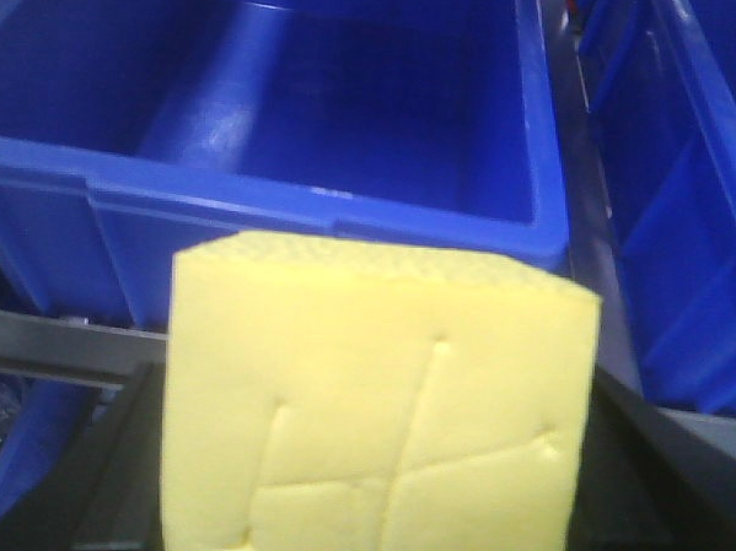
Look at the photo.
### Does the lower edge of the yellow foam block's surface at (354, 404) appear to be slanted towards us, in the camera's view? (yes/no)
no

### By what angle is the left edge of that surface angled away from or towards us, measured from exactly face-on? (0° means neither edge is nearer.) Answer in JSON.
{"direction": "towards", "degrees": 3}

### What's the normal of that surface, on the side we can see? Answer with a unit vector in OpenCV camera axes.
(0.07, 0.20, -0.98)

